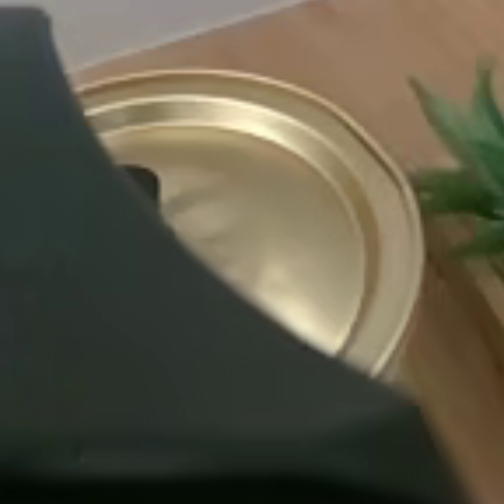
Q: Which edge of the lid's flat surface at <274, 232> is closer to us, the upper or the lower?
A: lower
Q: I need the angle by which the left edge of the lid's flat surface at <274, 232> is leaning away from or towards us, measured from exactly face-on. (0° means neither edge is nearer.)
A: 0 deg
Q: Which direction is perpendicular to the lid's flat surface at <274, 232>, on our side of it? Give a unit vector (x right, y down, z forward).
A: x=-0.01, y=-0.76, z=-0.65
